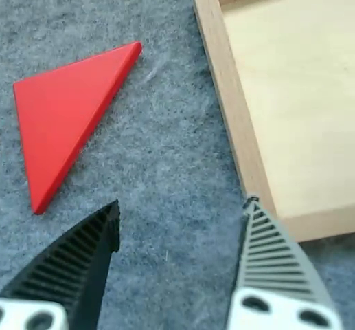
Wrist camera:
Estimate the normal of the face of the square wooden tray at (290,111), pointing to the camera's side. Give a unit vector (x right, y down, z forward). (-0.04, -0.15, -0.99)
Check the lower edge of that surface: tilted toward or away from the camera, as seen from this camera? toward
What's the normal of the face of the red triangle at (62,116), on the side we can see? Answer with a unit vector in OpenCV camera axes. (-0.06, -0.16, -0.98)
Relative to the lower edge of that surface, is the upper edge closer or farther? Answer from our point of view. farther
